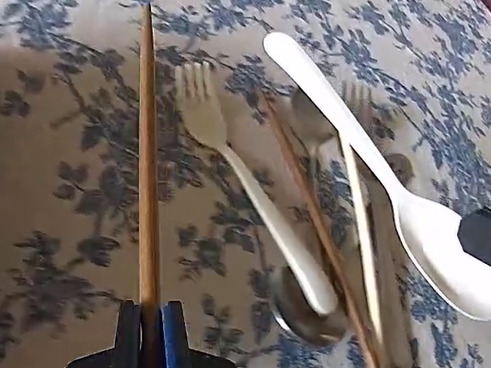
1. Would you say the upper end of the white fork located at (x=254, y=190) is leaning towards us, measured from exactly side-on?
Nope
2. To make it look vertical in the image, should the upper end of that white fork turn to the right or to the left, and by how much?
Turn it 34 degrees to the right
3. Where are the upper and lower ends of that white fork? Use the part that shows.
(x=171, y=70) and (x=332, y=312)
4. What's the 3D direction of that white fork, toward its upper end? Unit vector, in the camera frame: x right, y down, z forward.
[-0.50, -0.76, 0.42]
